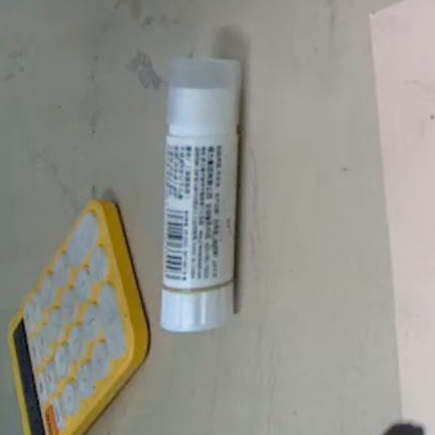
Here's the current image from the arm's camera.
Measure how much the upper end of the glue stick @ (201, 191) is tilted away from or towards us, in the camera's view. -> 8 deg towards us.
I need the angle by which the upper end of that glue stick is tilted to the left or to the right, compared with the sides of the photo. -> 2 deg to the right.
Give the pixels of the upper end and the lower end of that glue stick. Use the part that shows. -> (206, 57) and (196, 331)
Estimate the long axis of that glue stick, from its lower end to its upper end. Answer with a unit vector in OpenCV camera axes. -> [-0.01, -0.98, -0.17]
